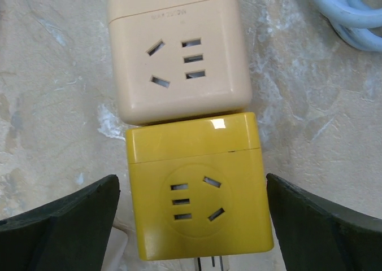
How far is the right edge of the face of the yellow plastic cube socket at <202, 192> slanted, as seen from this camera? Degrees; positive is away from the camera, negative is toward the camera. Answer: -4
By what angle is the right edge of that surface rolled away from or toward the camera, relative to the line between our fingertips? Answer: 5° toward the camera
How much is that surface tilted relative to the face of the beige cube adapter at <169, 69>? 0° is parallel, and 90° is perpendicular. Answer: 8°
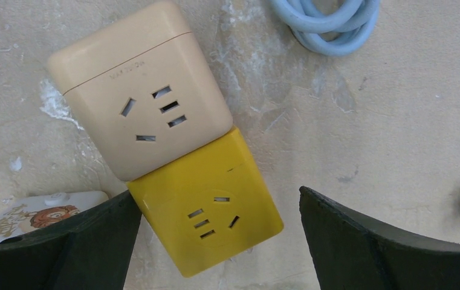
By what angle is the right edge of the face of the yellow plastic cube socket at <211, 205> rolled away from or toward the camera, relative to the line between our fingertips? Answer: 6° away from the camera
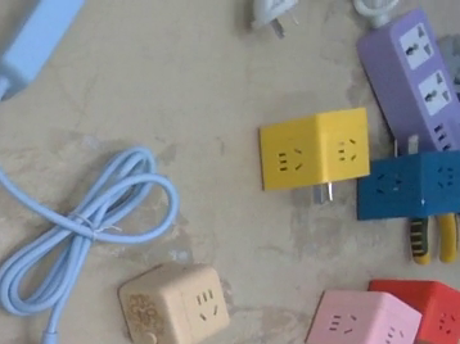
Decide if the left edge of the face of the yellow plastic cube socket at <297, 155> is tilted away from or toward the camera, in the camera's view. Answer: away from the camera
